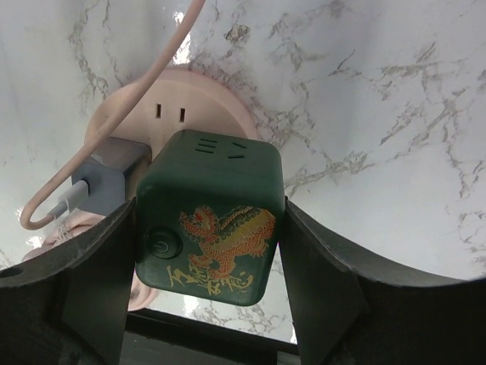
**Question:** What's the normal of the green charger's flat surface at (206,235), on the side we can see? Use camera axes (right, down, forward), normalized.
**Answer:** [-0.06, 0.40, -0.91]

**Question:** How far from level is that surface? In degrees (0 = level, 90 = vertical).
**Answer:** 9 deg

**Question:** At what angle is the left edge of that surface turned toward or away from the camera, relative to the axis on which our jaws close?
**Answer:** away by 8 deg

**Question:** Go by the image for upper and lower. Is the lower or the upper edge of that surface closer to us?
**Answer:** upper

